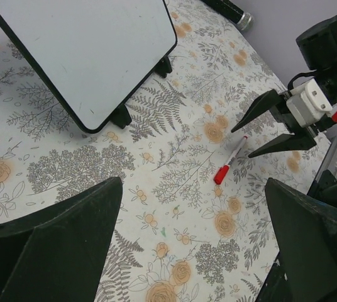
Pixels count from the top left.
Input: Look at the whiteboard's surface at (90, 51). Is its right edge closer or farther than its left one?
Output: Farther
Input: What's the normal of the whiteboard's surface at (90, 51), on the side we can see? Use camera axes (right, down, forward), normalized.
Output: x=0.83, y=0.01, z=-0.56
